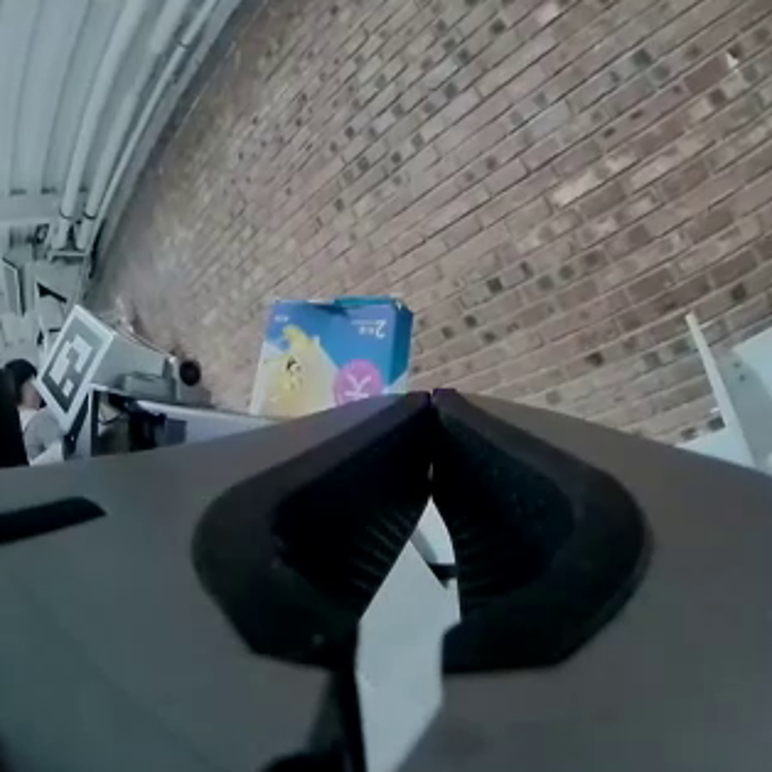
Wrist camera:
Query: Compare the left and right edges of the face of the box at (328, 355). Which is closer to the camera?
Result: right
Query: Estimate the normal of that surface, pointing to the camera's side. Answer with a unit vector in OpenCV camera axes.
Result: [-0.44, 0.01, -0.90]
